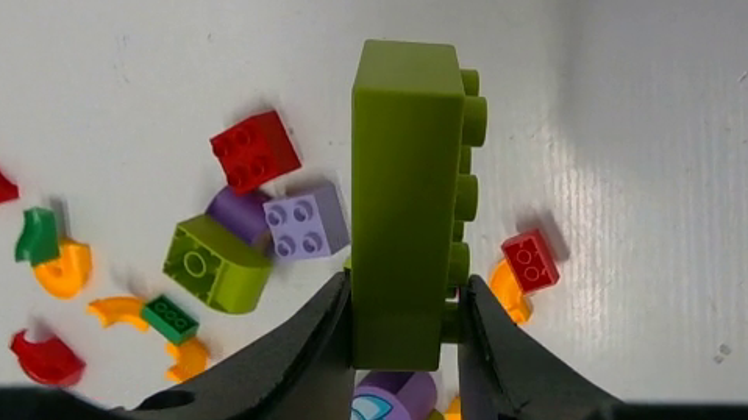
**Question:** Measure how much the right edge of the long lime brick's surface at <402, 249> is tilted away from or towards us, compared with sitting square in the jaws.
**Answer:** 1° away from us

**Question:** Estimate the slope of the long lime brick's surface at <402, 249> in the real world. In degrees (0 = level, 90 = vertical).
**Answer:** 26°

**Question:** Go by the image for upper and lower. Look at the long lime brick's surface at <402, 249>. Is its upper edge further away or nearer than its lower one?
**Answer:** nearer

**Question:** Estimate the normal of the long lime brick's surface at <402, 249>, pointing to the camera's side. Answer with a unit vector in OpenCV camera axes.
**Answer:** [-0.08, 0.53, -0.85]

